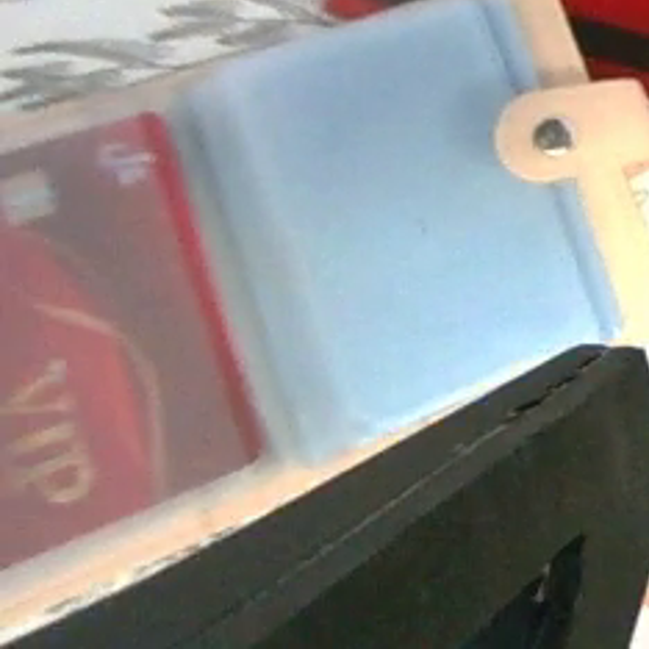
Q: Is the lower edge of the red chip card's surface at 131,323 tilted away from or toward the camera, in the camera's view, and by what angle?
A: 6 degrees toward
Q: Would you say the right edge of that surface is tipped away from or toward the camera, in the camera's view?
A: toward
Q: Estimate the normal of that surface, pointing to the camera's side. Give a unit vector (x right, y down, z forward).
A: x=-0.27, y=-0.09, z=-0.96
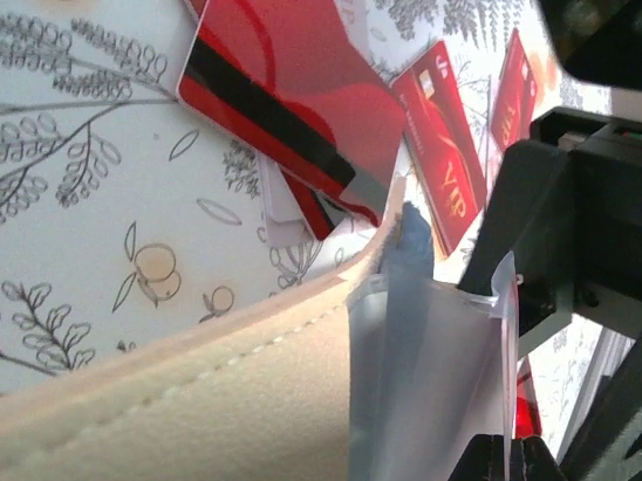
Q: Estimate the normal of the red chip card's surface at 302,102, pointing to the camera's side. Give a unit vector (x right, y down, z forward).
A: x=0.75, y=-0.02, z=-0.66
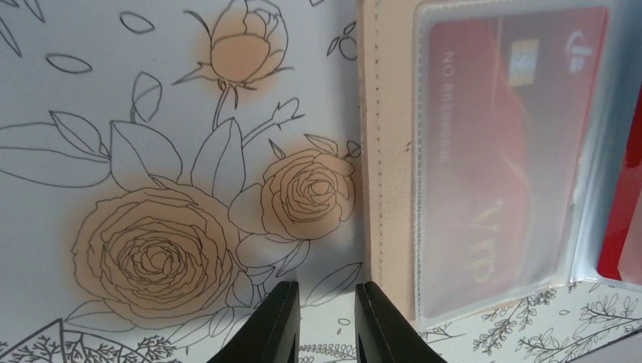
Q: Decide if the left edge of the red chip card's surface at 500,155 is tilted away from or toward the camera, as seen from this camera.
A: toward
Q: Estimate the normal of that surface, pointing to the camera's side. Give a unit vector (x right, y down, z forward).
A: x=0.25, y=0.32, z=-0.91
